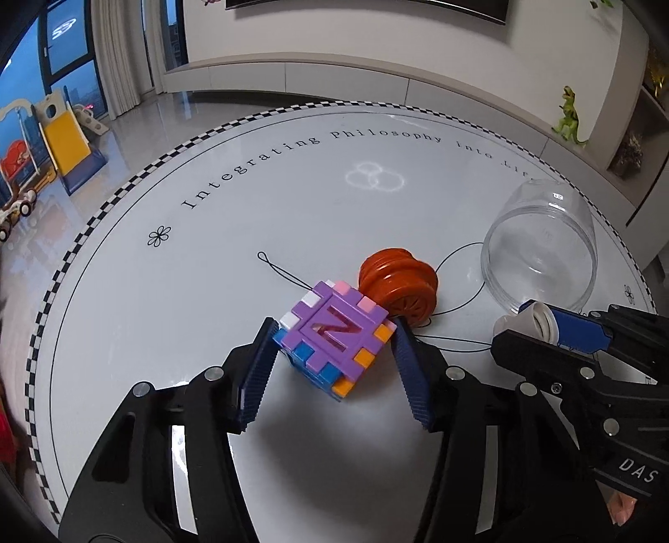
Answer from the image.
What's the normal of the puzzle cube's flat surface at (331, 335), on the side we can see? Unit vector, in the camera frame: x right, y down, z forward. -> (0.04, -0.57, -0.82)
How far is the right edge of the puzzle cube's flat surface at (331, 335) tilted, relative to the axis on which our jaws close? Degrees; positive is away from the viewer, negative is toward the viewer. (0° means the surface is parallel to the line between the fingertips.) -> 2
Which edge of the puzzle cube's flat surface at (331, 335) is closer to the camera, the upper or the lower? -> The lower edge
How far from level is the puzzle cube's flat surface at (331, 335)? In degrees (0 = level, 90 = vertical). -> 0°
